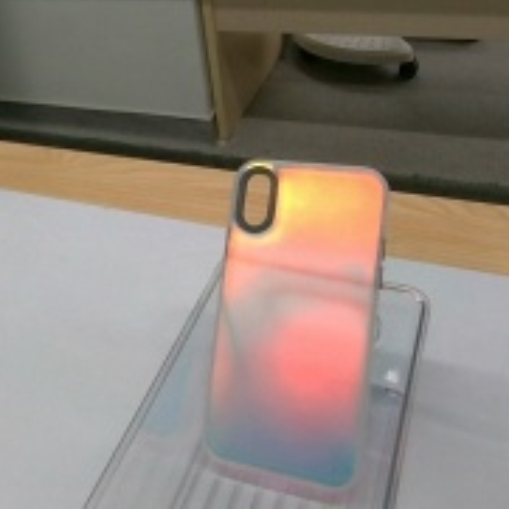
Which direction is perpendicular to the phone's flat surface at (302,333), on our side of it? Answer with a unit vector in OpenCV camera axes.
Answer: [-0.23, 0.00, -0.97]
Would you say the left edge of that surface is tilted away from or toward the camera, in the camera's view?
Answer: away from the camera
